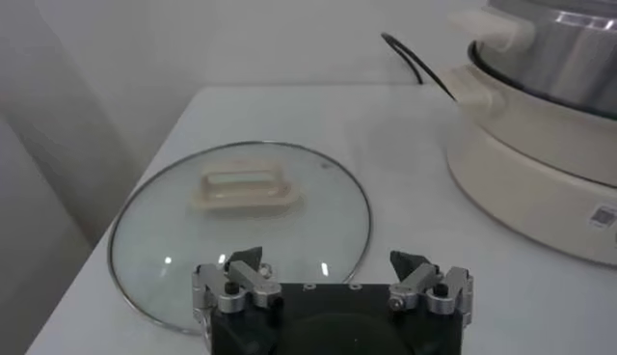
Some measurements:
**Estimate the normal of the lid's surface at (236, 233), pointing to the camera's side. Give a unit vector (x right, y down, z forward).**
x=0.01, y=-0.77, z=-0.64

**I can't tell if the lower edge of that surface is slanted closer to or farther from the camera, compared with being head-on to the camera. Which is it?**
closer

